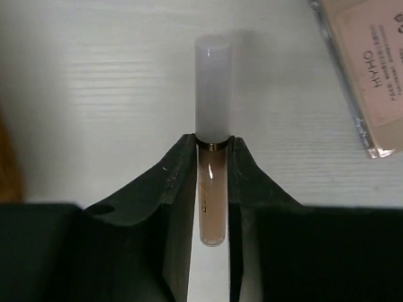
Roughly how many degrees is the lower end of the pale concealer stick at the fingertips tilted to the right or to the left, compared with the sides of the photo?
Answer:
1° to the left.
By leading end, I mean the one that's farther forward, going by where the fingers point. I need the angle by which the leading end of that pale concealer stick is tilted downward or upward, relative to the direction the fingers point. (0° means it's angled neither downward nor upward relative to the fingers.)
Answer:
67° upward.
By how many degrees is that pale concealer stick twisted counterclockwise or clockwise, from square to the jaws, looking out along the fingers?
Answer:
2° clockwise.
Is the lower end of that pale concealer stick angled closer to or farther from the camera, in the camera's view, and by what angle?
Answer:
37° farther from the camera.
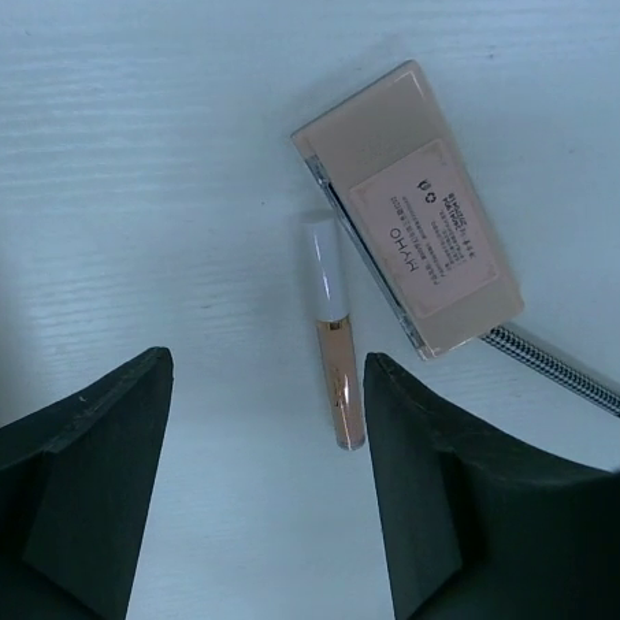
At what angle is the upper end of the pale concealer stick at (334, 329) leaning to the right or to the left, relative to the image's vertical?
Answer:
8° to the left.
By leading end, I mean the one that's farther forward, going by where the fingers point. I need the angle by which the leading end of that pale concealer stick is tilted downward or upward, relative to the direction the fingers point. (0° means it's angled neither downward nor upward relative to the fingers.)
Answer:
62° upward.
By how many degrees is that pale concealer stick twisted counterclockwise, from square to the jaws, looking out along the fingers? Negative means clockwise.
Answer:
10
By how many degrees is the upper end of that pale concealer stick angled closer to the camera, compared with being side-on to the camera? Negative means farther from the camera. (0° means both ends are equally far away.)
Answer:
28
